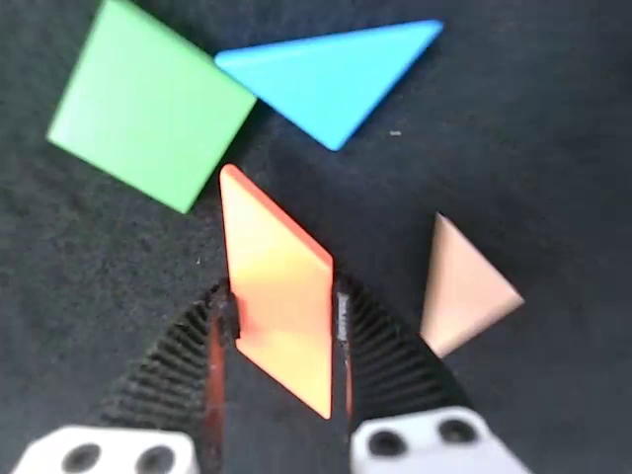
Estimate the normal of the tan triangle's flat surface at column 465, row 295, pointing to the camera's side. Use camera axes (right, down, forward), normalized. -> x=0.00, y=0.40, z=-0.92
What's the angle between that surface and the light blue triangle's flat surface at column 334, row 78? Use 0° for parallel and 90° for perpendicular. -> 3°
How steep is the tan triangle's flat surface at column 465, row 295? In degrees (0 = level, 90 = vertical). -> 2°
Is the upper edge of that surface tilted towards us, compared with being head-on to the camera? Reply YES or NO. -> YES
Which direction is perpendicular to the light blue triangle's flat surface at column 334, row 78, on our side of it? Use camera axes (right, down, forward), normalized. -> x=0.02, y=0.44, z=-0.90
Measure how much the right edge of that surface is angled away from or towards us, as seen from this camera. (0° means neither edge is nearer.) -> away by 3°
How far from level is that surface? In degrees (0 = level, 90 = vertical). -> 3°
